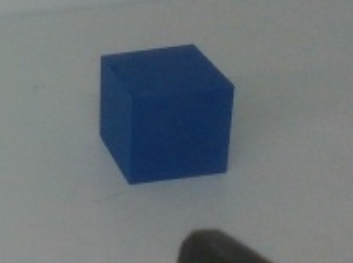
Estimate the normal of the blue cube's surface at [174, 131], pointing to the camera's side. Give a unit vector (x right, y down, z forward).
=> (0.34, 0.50, -0.80)
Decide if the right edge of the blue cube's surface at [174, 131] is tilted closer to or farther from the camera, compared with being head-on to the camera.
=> Farther from the camera
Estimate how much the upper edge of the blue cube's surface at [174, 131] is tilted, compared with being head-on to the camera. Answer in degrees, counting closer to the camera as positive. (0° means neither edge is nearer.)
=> 32
